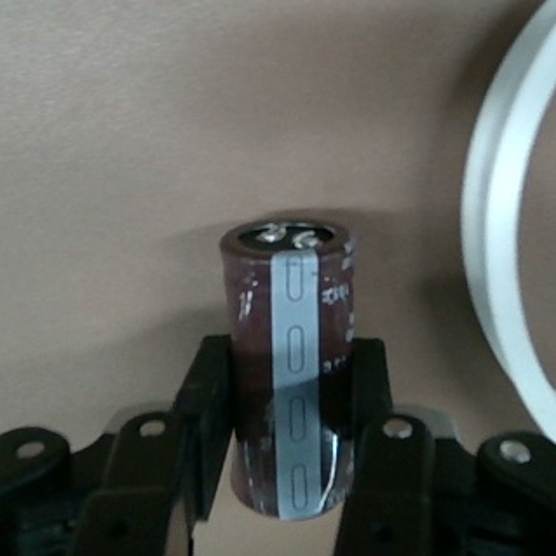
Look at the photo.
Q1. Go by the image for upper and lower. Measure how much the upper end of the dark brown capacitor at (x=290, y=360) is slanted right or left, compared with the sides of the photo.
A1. 1° left.

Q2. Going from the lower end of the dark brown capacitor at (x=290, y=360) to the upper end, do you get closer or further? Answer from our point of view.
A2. Closer.

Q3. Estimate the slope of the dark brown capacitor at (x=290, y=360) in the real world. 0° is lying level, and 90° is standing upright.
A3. 1°.

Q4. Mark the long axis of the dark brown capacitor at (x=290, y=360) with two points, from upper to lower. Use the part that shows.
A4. (x=288, y=219) and (x=293, y=519)

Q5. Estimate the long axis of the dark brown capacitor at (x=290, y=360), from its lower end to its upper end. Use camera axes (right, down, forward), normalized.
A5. (-0.02, -0.95, -0.32)

